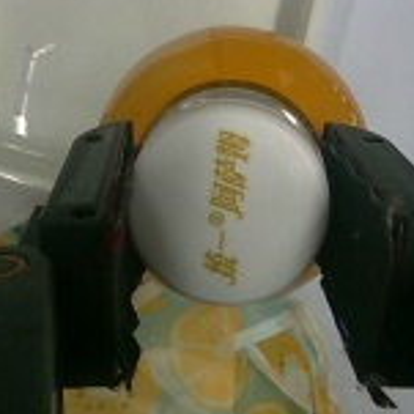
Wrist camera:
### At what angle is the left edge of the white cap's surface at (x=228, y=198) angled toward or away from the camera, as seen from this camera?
away by 1°

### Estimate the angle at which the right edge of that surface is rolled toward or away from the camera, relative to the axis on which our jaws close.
toward by 6°

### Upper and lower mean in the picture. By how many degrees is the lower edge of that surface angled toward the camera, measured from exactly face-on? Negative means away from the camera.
-15

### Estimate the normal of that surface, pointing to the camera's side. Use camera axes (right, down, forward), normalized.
[-0.05, 0.27, -0.96]

